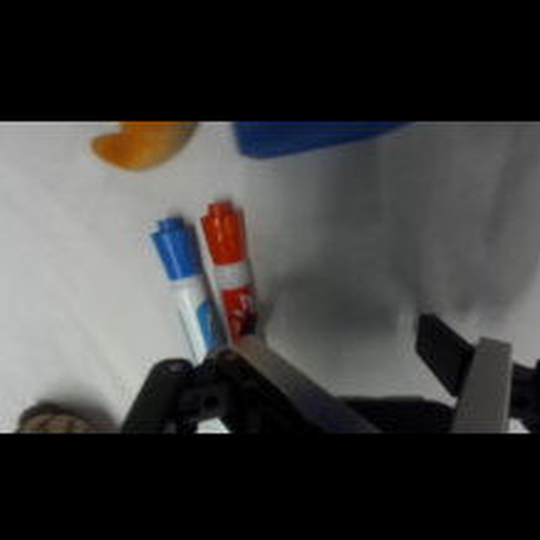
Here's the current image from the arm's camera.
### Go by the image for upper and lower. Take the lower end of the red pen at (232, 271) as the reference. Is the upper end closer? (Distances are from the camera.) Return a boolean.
true

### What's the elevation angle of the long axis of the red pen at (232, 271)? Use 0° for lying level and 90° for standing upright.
2°

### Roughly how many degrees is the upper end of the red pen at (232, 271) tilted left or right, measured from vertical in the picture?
13° left

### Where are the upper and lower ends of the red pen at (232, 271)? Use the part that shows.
(217, 203) and (247, 338)

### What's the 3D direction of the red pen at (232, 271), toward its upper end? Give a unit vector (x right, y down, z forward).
x=-0.18, y=-0.96, z=-0.20

